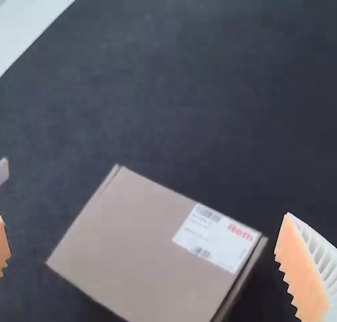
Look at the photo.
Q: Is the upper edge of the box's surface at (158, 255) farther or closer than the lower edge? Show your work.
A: Normal (right, down, forward): (-0.16, -0.52, -0.84)
Result: Farther
